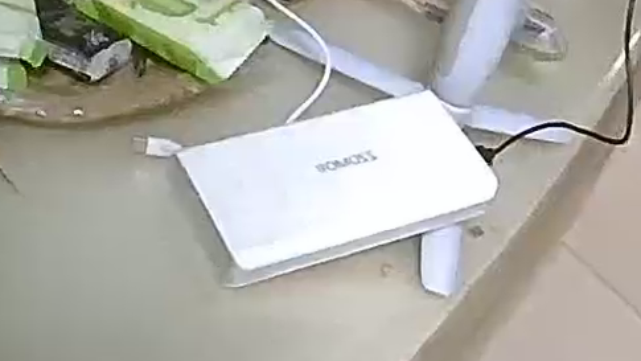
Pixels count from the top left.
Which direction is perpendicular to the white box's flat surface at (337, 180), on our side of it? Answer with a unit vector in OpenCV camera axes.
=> x=0.21, y=-0.63, z=-0.74
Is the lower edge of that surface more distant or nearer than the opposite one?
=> nearer
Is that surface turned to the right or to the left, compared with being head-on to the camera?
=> right
